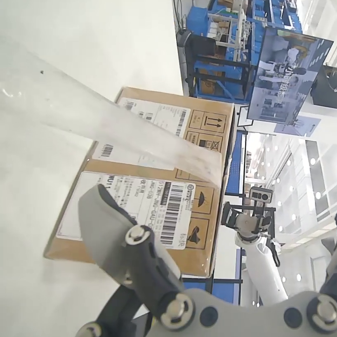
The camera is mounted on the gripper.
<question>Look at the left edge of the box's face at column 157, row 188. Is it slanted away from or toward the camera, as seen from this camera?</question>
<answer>away</answer>
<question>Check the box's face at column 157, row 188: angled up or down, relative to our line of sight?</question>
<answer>up</answer>
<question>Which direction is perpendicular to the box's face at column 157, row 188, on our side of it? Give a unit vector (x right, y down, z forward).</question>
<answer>(-0.17, -0.46, -0.87)</answer>
